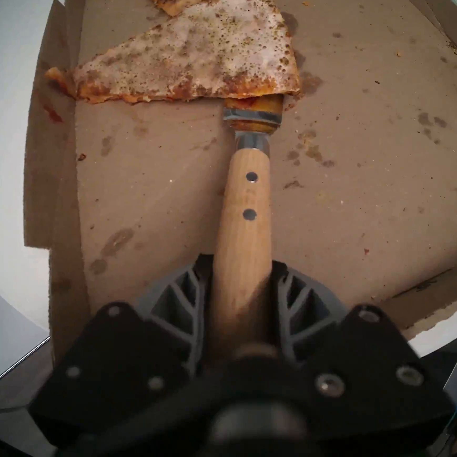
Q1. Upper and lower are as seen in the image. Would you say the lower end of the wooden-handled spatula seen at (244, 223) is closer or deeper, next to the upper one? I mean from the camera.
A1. closer

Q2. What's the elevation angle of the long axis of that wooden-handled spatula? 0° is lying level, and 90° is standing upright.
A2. 19°

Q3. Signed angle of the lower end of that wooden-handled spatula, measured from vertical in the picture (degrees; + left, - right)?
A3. 4

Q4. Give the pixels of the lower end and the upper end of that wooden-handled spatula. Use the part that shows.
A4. (234, 363) and (254, 92)

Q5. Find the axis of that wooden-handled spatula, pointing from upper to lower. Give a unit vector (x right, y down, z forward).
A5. x=-0.10, y=0.84, z=-0.54

